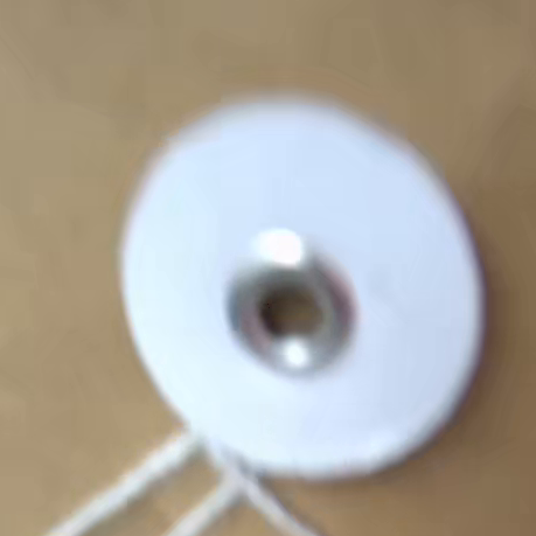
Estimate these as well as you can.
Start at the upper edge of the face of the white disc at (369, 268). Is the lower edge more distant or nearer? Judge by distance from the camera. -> more distant
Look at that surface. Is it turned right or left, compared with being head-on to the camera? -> left
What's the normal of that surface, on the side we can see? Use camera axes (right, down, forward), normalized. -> [-0.24, 0.30, -0.92]
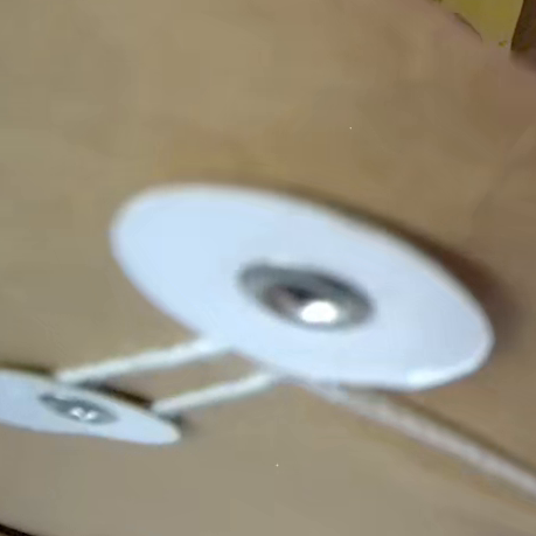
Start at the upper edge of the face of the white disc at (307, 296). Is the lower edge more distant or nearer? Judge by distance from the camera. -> more distant
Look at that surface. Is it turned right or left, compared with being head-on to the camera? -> left
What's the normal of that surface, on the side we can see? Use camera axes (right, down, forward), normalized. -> [-0.34, 0.80, -0.50]
